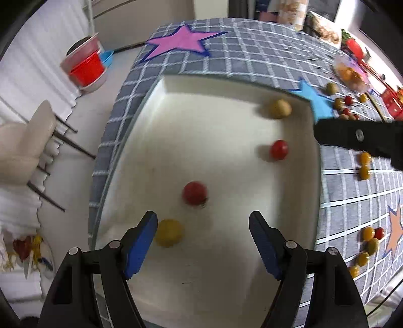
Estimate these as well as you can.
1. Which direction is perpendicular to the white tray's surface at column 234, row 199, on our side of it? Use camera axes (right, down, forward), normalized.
[-0.07, -0.36, -0.93]
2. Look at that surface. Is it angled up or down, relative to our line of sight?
Up
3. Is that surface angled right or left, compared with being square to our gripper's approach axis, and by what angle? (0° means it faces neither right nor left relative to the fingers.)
Left by 5 degrees
